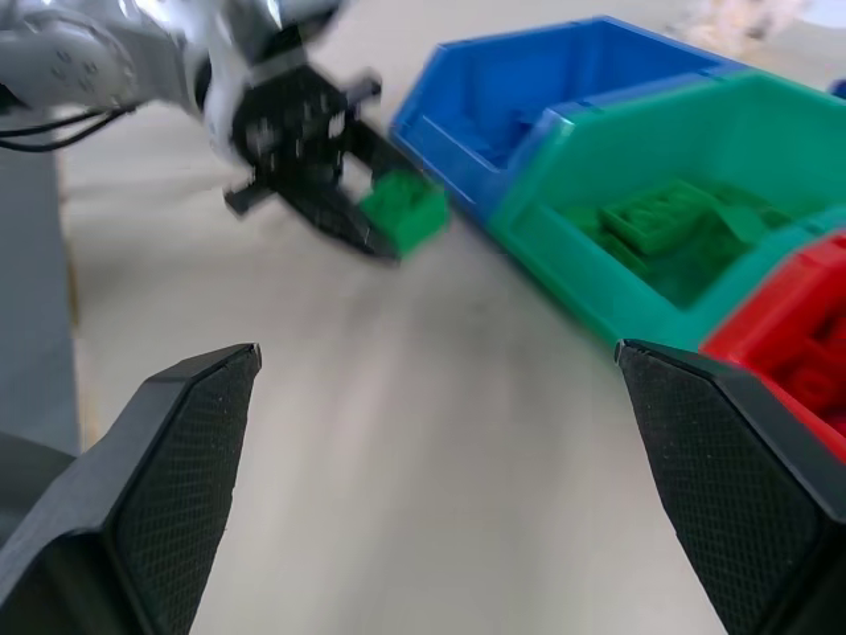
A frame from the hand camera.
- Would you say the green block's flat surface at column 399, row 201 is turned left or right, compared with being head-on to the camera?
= left
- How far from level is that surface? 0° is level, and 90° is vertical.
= 13 degrees
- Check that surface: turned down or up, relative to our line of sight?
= up
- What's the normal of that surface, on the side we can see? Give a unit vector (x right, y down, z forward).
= (-0.10, -0.53, -0.84)
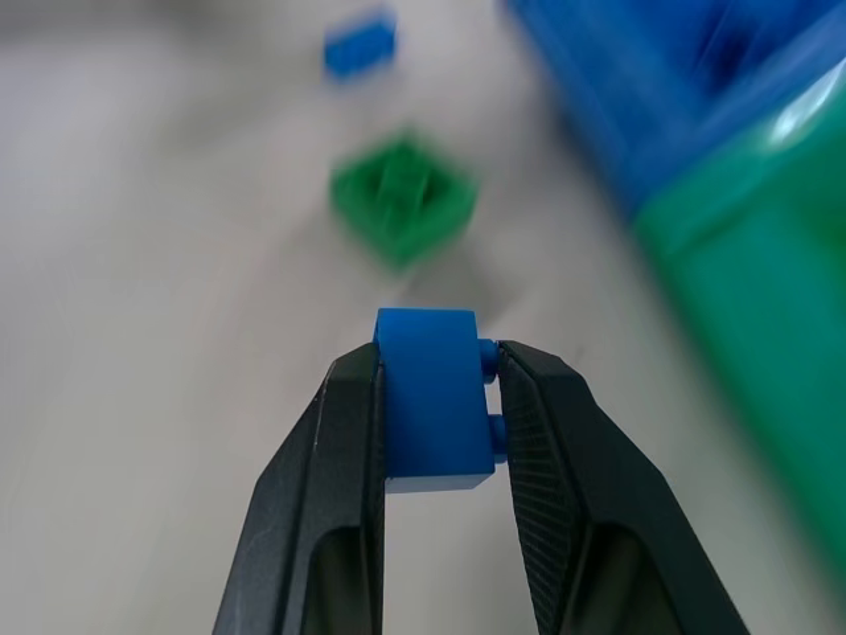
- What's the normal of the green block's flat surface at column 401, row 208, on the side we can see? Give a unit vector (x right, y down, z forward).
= (0.08, -0.46, -0.88)
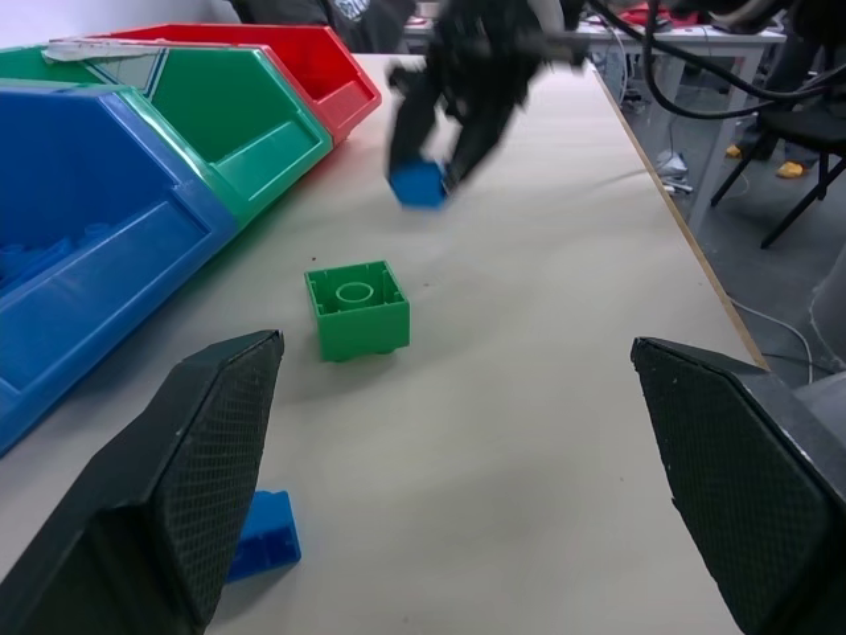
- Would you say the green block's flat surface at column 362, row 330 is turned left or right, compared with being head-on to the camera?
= right
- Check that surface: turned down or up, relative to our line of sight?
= down
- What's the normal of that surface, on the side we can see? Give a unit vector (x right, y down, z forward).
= (0.23, 0.57, -0.79)
